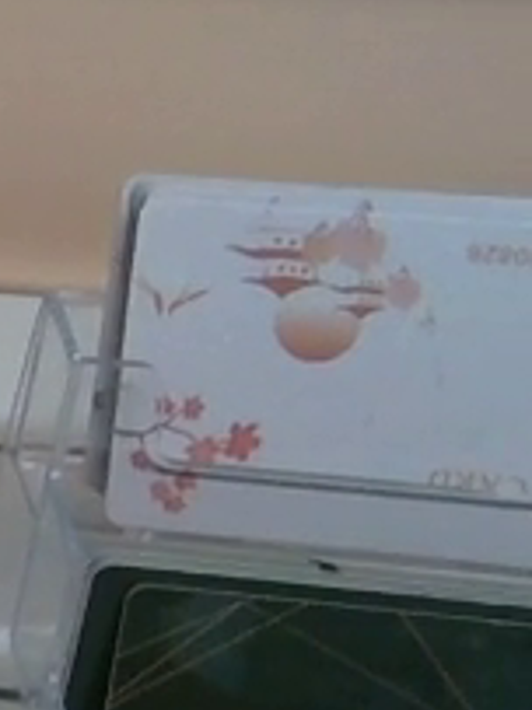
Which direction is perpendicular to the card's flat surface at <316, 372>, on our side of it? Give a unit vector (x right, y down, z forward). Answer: [0.39, -0.03, -0.92]
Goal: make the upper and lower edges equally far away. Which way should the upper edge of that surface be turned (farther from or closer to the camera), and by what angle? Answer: Turn it closer to the camera by 1°
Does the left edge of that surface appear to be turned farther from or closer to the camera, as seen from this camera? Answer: Closer to the camera
